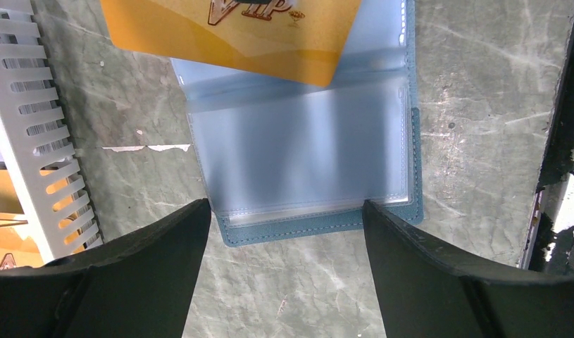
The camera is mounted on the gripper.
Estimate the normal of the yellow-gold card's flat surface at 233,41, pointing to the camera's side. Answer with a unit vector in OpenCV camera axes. [0.03, 0.65, -0.76]
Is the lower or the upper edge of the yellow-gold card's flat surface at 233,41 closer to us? Upper.
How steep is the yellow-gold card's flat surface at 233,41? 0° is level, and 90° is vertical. 23 degrees.
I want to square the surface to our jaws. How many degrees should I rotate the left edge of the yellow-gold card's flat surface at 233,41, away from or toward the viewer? Turn it 4 degrees away from the viewer.
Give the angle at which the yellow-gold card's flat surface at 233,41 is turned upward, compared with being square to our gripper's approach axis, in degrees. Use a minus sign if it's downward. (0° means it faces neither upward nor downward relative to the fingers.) 10
